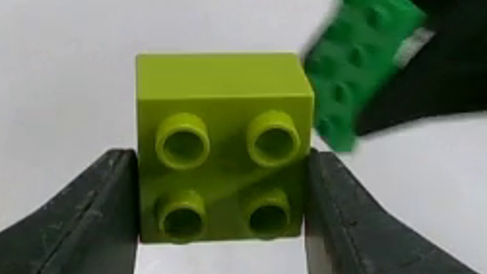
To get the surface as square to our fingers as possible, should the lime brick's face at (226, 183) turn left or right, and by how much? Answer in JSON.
{"turn": "left", "degrees": 4}
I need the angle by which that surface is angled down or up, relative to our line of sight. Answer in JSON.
{"direction": "down", "degrees": 29}
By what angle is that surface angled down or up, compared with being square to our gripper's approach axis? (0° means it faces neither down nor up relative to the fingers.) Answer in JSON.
{"direction": "up", "degrees": 29}
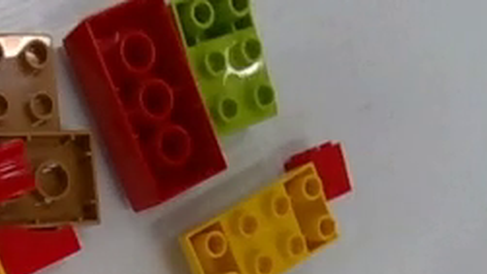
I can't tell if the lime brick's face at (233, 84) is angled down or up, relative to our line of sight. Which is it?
up
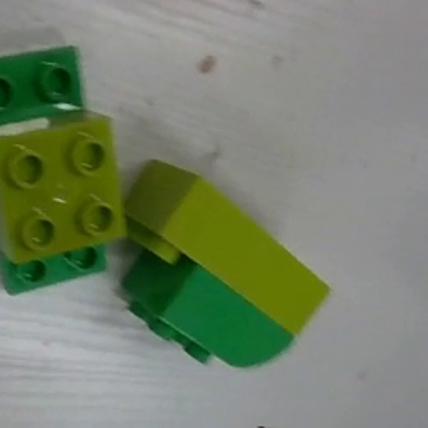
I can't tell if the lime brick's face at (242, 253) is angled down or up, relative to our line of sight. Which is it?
down
